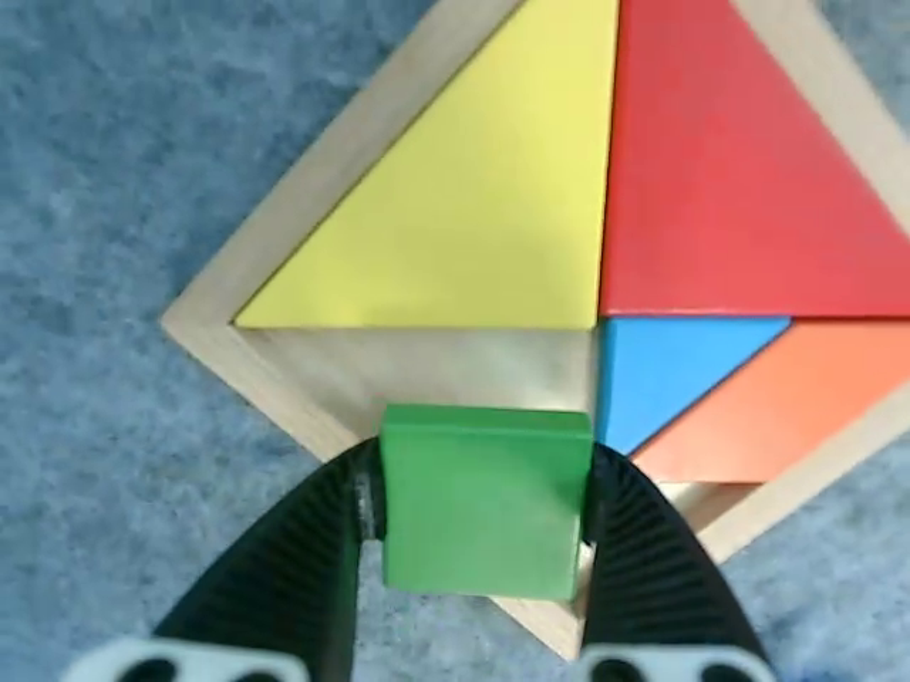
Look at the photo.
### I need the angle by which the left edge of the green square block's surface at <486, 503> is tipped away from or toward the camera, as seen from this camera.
2 deg away

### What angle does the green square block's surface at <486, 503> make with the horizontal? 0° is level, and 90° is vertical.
2 deg

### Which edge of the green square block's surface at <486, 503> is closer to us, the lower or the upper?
Upper

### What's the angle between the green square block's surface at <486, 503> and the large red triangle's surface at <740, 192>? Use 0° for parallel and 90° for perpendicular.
3 deg

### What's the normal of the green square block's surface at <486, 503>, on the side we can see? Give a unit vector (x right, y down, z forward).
x=-0.08, y=0.34, z=-0.94

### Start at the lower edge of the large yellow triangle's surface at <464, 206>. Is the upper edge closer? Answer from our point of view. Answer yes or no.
Yes

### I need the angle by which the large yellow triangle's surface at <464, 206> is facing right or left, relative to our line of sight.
3 deg left

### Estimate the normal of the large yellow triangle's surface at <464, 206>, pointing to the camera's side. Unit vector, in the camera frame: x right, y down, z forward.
x=-0.06, y=0.35, z=-0.93

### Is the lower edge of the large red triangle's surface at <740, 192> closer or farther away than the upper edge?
Farther away

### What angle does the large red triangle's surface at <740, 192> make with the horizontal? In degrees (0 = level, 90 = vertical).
0 deg

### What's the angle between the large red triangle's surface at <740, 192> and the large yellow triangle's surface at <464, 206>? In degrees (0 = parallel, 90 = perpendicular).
2 deg

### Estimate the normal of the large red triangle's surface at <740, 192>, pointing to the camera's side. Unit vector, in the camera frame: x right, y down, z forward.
x=-0.03, y=0.34, z=-0.94

